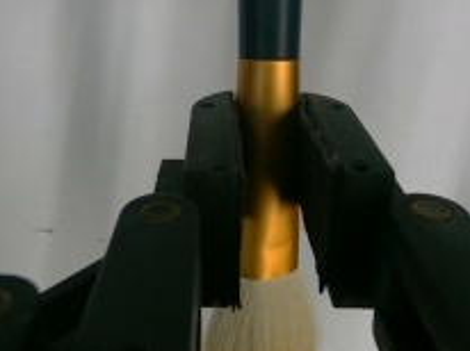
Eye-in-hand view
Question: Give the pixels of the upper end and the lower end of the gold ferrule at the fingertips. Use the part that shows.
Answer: x=267, y=59 and x=273, y=279

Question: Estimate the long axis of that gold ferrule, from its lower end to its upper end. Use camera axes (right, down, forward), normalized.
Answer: [-0.03, -0.97, -0.25]

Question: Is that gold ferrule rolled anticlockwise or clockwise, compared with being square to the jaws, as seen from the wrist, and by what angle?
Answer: 3° anticlockwise

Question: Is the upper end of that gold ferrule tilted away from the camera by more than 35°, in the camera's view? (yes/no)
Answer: no

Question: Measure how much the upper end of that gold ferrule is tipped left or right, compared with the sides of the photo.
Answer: 2° left

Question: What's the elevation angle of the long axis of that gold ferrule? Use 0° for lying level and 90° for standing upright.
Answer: 6°

